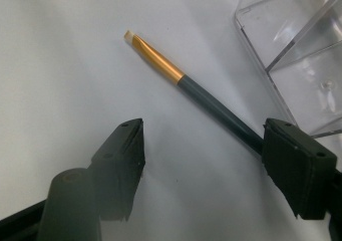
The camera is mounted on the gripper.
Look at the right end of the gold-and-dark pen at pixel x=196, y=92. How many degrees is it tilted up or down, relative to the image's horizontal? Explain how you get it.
Ends: right x=264, y=149; left x=125, y=34
Result: 40° down.

